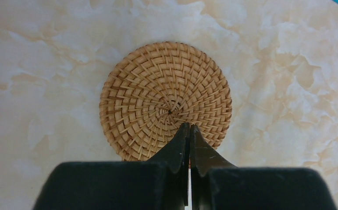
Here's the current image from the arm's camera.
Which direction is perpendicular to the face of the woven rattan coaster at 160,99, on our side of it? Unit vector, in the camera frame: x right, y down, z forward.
[0.19, 0.13, -0.97]

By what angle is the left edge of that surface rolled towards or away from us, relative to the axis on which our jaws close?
17 degrees towards

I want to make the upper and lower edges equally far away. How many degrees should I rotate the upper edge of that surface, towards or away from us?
Turn it 6 degrees away from us

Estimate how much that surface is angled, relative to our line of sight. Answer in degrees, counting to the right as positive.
9

